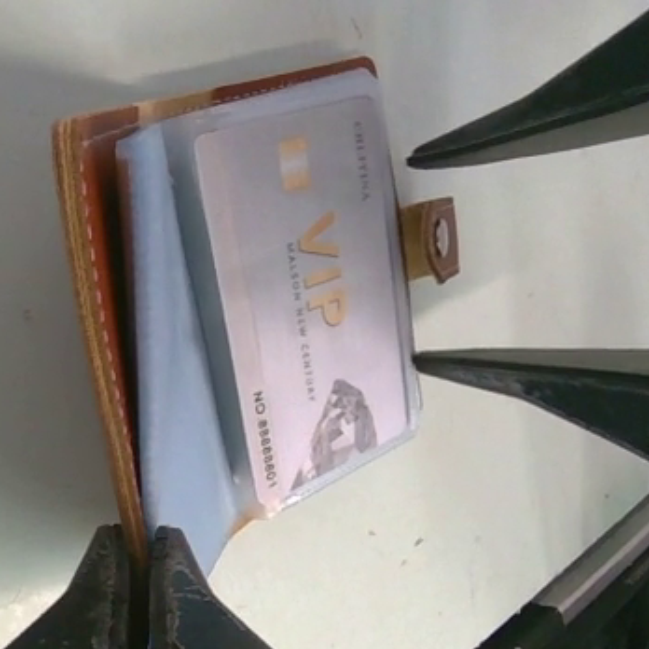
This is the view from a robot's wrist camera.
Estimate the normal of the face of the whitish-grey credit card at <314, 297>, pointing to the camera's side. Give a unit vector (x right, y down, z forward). (0.70, 0.02, -0.72)
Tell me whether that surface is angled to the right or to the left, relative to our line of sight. right
